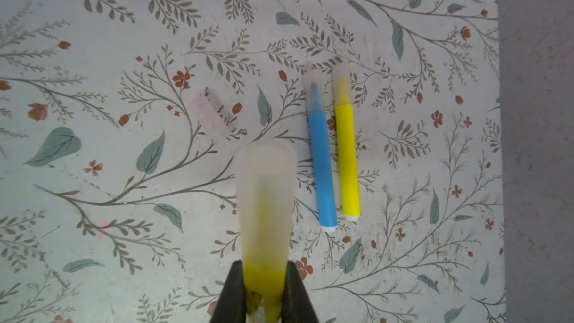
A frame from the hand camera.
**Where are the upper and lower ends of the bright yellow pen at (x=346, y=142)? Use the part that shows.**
(x=340, y=63) and (x=353, y=221)

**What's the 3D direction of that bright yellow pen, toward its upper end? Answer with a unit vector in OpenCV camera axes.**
x=-0.07, y=-1.00, z=-0.01

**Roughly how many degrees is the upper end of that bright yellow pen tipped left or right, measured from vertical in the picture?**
Left by 5 deg.

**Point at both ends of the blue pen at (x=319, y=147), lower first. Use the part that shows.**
(x=329, y=232) and (x=310, y=63)

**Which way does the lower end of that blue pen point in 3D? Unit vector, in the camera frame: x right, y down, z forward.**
x=0.10, y=0.99, z=-0.04

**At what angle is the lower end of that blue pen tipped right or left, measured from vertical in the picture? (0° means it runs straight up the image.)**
Right by 6 deg.

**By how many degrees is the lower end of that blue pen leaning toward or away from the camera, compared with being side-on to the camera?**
Toward by 5 deg.

